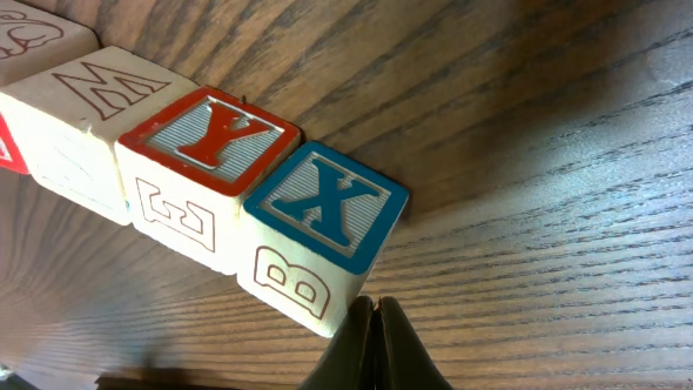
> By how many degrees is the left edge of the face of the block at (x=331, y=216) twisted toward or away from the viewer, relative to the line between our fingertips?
17 deg toward
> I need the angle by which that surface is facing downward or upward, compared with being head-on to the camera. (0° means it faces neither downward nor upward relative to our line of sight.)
38 deg up
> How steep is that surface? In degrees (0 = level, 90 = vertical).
89 deg
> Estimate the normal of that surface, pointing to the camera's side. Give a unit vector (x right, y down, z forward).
(0.24, -0.64, -0.73)
